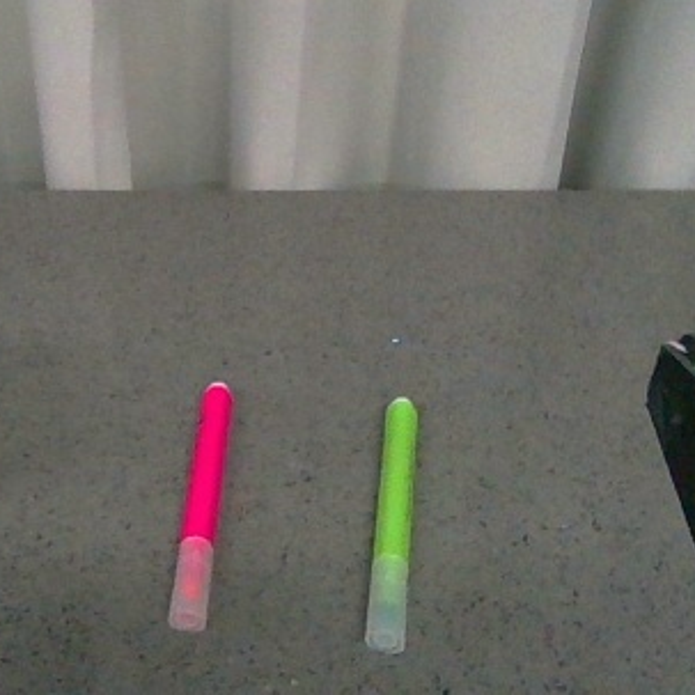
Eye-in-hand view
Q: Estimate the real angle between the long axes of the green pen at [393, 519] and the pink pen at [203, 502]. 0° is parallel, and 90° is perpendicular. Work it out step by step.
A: Ends: lower [383, 652]; upper [402, 397]
Axis, upper to lower (right, down, forward): x=-0.11, y=0.66, z=-0.74
Other ends: upper [220, 383]; lower [185, 630]
Other axis, lower to upper: x=0.00, y=-0.68, z=0.73
Result: 7 deg
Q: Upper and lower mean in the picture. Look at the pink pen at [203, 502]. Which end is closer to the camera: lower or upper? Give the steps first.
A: Ends: lower [185, 630]; upper [220, 383]
Axis, upper to lower (right, down, forward): x=0.00, y=0.68, z=-0.73
Result: Lower
